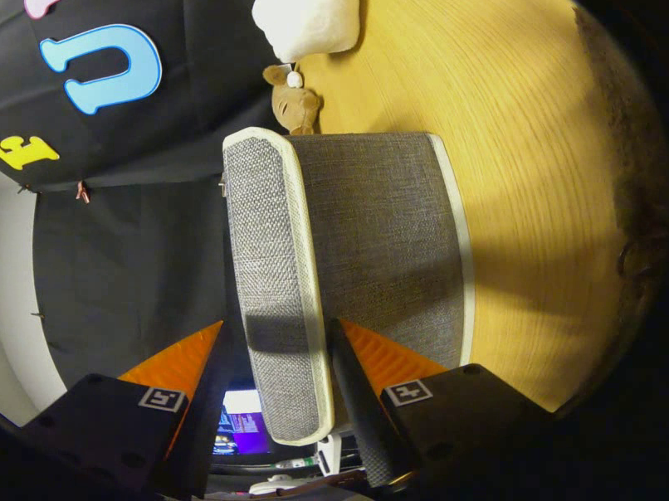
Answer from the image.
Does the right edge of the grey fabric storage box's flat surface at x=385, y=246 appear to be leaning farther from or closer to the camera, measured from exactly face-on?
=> Farther from the camera
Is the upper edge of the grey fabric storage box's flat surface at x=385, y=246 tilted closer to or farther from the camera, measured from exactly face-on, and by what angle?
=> 3 degrees farther from the camera
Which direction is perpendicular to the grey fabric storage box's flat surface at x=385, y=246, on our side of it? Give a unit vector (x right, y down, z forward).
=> (0.42, -0.02, -0.91)
